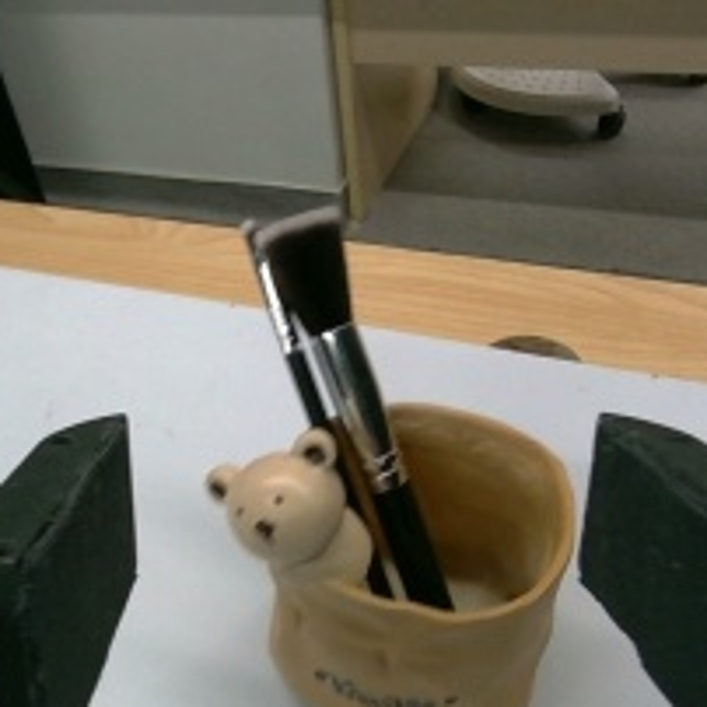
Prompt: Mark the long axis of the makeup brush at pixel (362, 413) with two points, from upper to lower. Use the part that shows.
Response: (290, 217) and (435, 612)

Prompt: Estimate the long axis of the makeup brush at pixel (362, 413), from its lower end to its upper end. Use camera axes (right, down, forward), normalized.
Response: (-0.35, -0.94, -0.02)

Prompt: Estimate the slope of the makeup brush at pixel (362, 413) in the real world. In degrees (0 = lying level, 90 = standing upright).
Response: 49 degrees.

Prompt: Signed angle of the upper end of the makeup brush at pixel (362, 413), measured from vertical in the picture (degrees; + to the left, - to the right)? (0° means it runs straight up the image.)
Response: 20

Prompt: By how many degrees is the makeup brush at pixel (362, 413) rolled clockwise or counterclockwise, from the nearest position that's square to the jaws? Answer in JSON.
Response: {"direction": "CCW", "degrees": 21}

